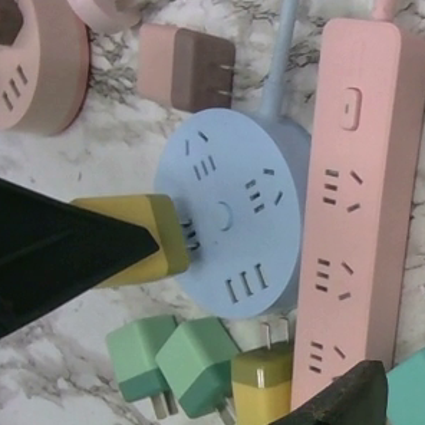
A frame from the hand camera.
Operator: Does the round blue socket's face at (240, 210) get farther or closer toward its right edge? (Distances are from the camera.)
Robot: Closer
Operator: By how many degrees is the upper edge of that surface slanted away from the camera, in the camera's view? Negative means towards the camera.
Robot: -4
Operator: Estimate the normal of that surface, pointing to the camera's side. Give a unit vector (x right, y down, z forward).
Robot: x=-0.78, y=0.05, z=-0.62
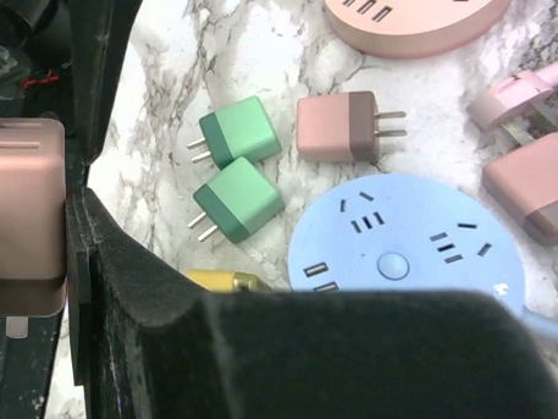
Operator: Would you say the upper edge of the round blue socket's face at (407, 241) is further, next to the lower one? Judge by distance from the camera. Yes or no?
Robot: Yes
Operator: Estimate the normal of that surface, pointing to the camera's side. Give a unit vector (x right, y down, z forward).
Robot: x=-0.20, y=-0.30, z=-0.93
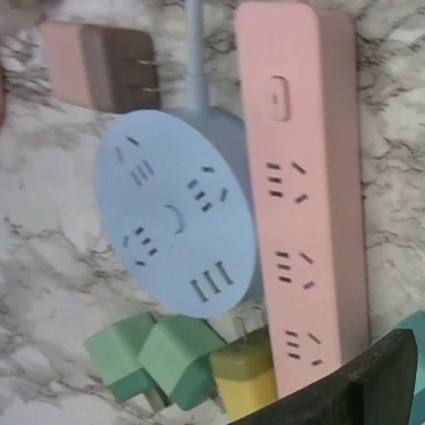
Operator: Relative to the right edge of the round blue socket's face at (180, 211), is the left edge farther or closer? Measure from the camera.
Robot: Farther
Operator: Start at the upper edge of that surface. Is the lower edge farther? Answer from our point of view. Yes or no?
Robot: Yes
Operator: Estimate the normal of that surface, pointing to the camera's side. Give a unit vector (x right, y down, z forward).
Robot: x=-0.75, y=0.23, z=-0.63
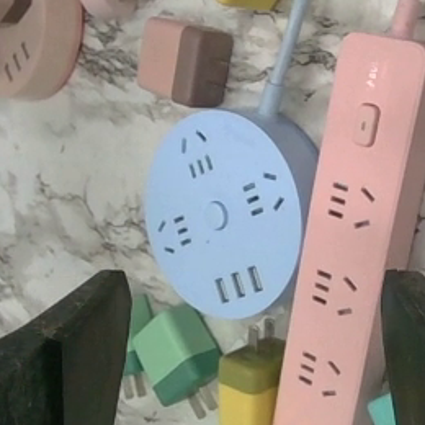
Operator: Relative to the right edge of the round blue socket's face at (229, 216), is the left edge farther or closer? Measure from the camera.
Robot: Farther
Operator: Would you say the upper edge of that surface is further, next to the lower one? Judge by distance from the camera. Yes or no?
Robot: No
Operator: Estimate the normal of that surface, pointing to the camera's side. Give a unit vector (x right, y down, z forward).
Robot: x=-0.68, y=0.12, z=-0.72
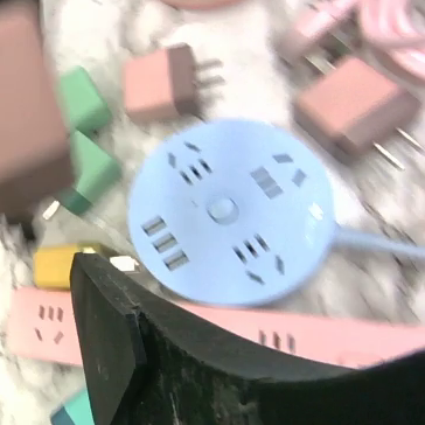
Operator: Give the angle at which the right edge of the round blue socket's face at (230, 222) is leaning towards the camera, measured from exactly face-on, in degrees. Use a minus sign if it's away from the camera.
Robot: 5
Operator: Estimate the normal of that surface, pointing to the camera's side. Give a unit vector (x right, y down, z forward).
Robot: x=-0.12, y=-0.22, z=-0.97
